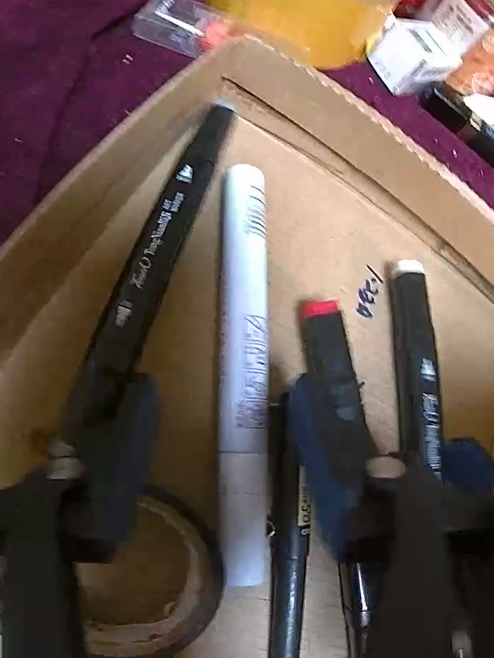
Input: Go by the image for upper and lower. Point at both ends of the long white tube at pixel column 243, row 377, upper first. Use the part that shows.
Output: column 244, row 164 and column 239, row 586
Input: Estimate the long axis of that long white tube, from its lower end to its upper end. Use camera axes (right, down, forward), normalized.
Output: (0.00, -0.96, 0.28)
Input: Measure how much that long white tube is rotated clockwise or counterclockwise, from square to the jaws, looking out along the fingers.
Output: Clockwise by 2 deg
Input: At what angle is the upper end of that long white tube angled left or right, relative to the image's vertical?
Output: Right by 1 deg
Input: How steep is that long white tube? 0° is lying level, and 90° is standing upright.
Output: 3 deg
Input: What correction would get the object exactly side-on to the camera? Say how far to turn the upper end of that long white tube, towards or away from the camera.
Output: Turn it towards the camera by 13 deg
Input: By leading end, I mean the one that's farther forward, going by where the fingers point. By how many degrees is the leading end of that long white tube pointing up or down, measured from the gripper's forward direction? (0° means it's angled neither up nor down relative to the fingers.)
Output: Up by 51 deg
